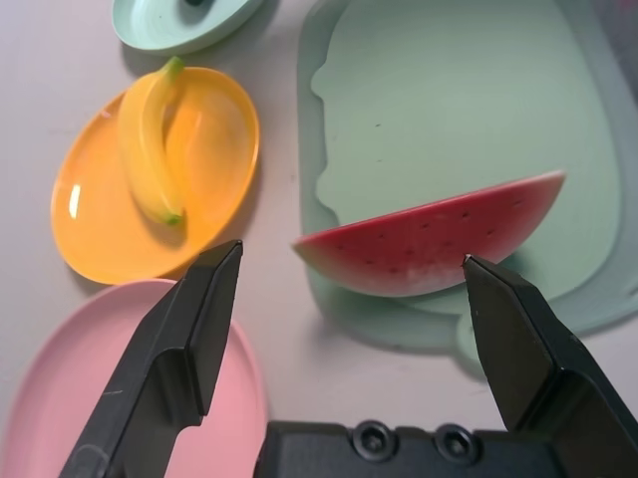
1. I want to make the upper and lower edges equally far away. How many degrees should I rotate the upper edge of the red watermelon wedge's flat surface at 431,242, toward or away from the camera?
turn it 44 deg away from the camera
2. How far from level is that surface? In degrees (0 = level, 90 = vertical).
67 deg
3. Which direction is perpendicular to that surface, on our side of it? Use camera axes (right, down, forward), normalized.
[0.03, 0.67, -0.74]
